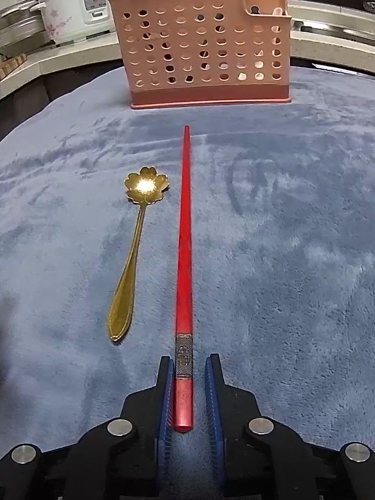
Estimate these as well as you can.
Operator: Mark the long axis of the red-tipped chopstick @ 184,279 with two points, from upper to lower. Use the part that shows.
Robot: 186,126 and 183,432
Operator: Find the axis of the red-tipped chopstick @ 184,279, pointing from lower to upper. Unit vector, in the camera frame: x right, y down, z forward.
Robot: x=0.00, y=-0.72, z=0.69
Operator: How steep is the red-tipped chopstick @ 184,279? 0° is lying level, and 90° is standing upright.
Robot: 0 degrees.
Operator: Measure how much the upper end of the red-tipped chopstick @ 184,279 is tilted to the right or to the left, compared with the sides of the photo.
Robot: 1 degree to the right.
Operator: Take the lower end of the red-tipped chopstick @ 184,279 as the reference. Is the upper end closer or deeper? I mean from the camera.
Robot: Deeper.
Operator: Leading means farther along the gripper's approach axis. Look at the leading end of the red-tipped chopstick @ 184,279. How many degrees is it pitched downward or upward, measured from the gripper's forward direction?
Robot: 39 degrees upward.
